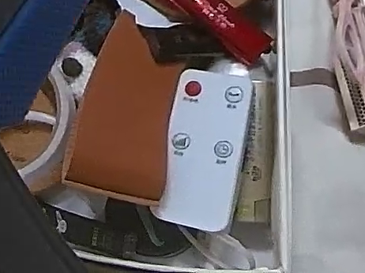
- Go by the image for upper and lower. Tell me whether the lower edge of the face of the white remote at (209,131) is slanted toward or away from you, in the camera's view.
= Toward.
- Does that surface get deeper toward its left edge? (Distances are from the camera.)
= Yes.
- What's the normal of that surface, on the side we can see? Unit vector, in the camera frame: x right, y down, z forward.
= (-0.34, -0.20, -0.92)
